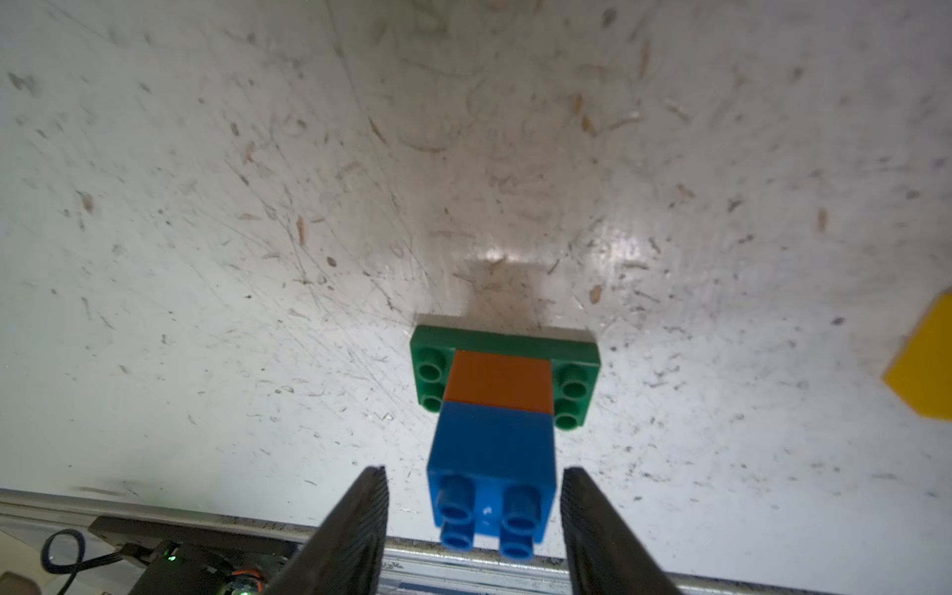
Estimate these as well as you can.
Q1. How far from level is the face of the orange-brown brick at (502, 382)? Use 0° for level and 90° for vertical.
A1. 90°

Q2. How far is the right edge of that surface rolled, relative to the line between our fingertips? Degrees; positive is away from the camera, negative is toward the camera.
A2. -1

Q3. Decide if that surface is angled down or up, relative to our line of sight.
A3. up

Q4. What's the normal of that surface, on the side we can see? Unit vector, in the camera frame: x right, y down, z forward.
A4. (-0.01, -0.81, -0.58)

